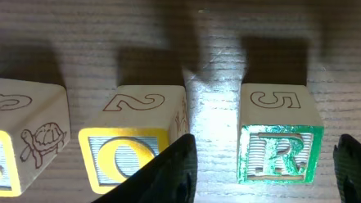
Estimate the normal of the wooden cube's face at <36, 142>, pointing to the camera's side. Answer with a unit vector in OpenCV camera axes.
[0.98, 0.14, -0.15]

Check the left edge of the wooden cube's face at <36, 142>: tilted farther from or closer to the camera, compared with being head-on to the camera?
closer

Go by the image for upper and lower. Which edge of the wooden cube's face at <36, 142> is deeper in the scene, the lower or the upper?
lower

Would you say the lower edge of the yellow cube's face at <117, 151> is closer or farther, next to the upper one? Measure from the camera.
farther

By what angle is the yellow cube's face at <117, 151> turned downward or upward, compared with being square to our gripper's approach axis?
6° up

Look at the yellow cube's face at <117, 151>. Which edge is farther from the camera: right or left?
left

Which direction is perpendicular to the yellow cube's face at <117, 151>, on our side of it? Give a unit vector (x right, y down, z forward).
[-0.19, 0.49, -0.85]

